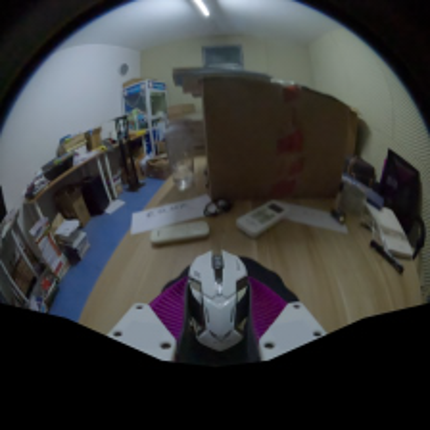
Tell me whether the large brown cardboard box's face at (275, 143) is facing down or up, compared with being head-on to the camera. Down.
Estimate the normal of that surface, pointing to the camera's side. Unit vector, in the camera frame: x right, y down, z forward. [0.01, 0.57, -0.82]
